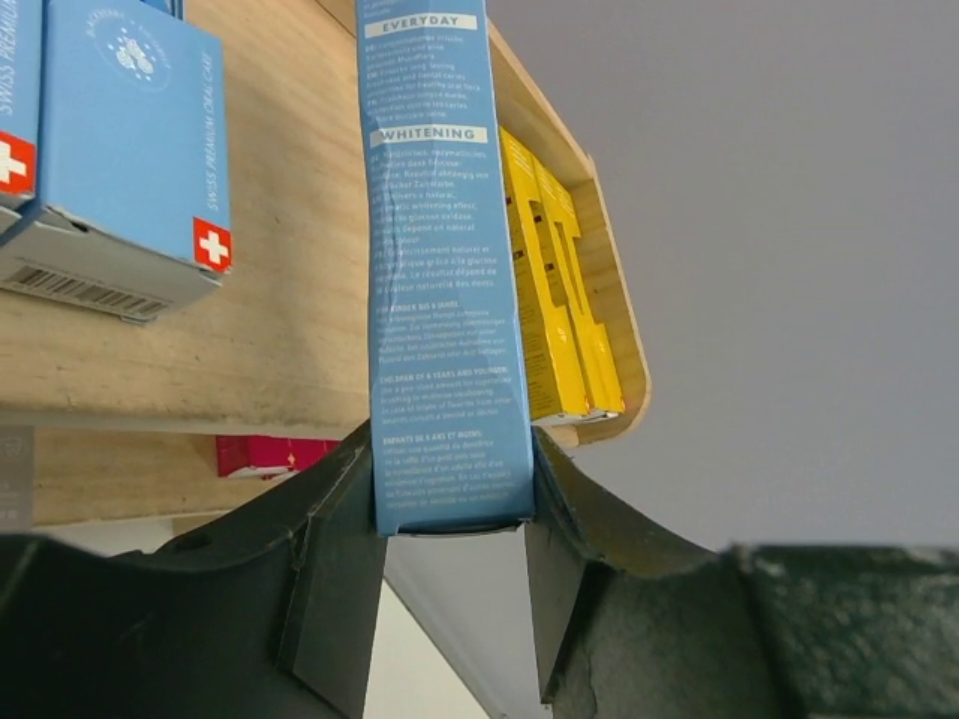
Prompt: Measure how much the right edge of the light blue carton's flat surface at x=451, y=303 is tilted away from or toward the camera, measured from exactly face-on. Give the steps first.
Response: Normal (right, down, forward): x=0.05, y=-0.21, z=-0.98
Result: 0 degrees

